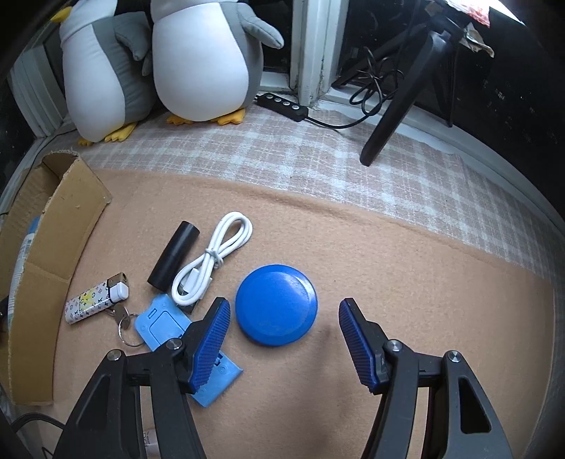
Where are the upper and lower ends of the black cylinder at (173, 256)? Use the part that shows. (192, 224) and (155, 288)
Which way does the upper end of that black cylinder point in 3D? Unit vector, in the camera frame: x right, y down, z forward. x=0.39, y=-0.80, z=0.45
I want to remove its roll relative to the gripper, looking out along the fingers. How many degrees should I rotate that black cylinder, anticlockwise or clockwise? turn it 28 degrees anticlockwise
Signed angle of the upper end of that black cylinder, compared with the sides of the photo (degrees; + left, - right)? -30
